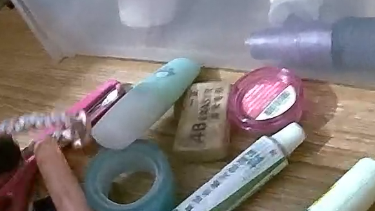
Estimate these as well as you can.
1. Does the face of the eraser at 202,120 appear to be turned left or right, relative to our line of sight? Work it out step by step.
Normal (right, down, forward): (-0.36, -0.61, -0.71)
Result: left
